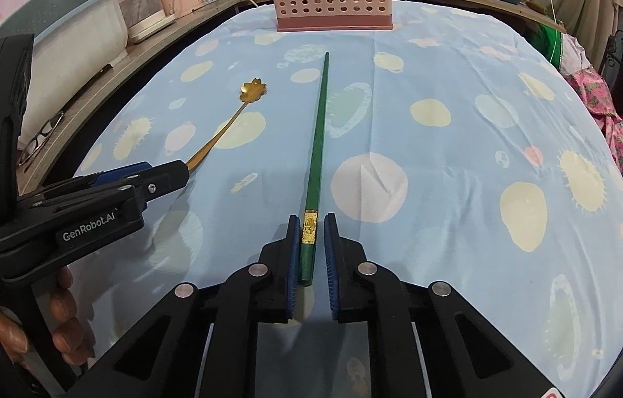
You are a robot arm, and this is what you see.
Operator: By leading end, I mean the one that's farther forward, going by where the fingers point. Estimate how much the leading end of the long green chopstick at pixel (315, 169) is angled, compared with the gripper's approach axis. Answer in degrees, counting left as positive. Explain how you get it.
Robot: Ends: upper (327, 52); lower (303, 286)
Axis, lower to upper (right, down, forward): x=0.09, y=-0.84, z=0.53
Fingers: x=0.00, y=-0.39, z=0.92
Result: -6
